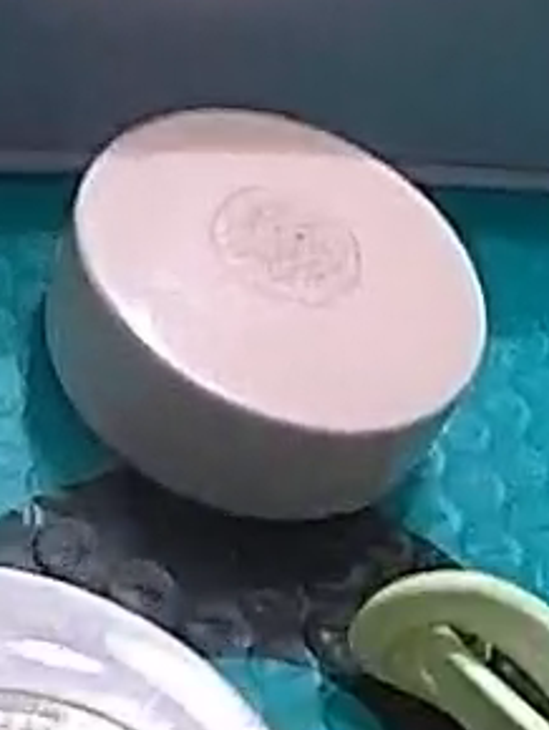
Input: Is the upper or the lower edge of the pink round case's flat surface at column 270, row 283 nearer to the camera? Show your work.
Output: Normal (right, down, forward): [0.34, -0.61, -0.72]
Result: Lower.
